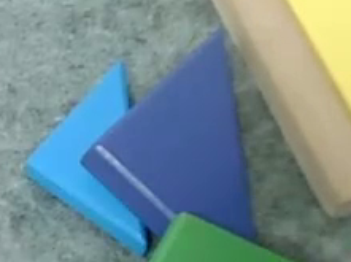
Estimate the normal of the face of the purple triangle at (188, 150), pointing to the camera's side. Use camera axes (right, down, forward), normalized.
[0.34, -0.51, -0.79]
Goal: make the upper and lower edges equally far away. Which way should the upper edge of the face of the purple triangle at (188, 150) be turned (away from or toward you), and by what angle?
Turn it 32 degrees toward me
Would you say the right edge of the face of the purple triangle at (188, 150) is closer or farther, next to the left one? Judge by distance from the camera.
Farther
